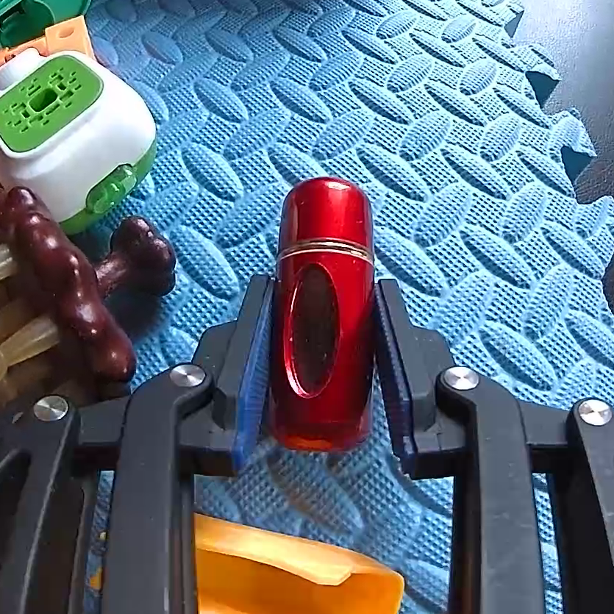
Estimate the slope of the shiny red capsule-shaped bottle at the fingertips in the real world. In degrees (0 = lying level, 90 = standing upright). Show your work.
Ends: upper column 327, row 176; lower column 318, row 450
Axis, lower to upper (right, down, forward): x=0.05, y=-0.98, z=0.20
Up: x=0.02, y=-0.32, z=-0.95
Result: 7°
